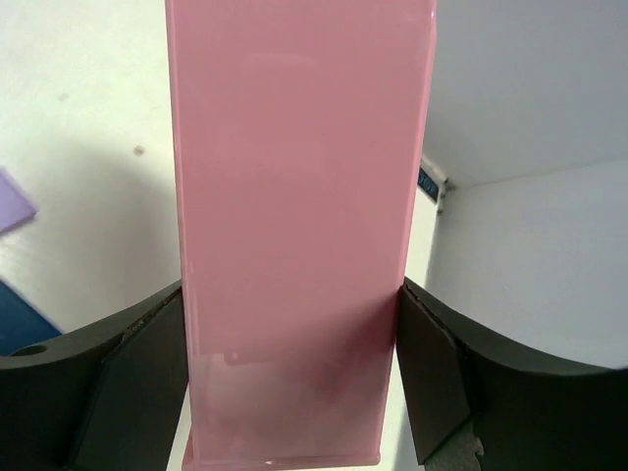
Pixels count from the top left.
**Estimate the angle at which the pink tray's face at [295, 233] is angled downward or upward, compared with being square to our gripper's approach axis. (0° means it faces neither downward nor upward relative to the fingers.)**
33 degrees upward.

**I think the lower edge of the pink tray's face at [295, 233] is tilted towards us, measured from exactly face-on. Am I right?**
No.

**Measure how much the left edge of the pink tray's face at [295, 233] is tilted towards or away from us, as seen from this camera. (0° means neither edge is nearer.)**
5 degrees towards us.

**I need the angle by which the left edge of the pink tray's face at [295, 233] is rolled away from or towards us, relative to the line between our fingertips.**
7 degrees towards us.

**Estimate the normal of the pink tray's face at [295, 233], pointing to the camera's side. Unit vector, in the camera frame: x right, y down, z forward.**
[0.12, 0.29, -0.95]

